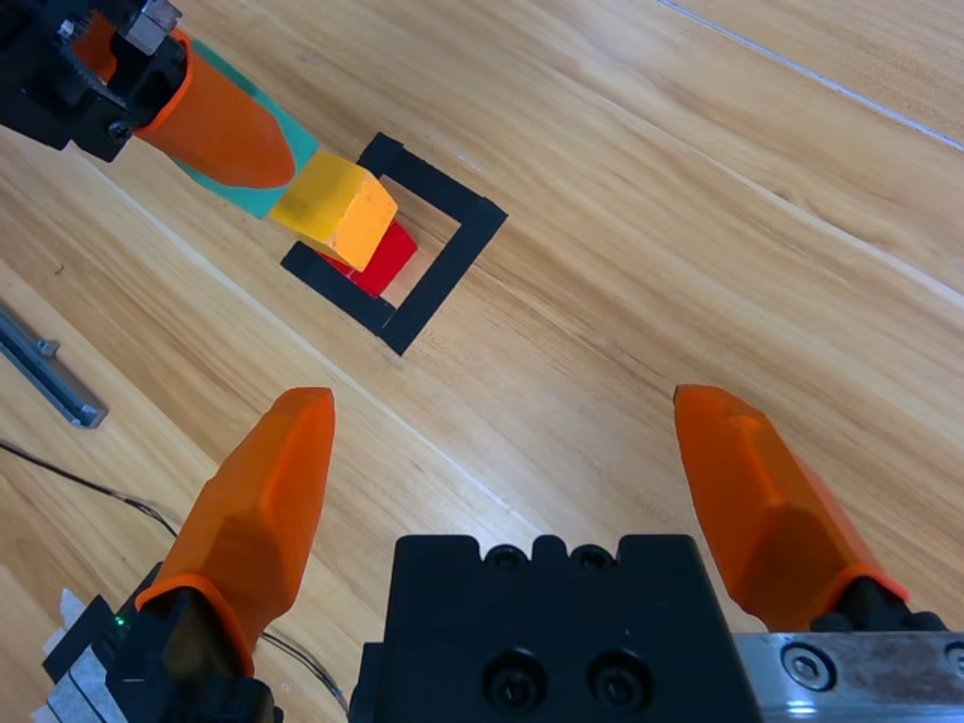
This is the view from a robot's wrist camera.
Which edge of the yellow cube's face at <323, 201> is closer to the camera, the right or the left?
right
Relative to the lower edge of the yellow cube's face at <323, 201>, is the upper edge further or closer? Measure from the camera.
further
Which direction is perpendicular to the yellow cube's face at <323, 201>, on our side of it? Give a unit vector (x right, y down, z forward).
x=-0.21, y=-0.17, z=-0.96
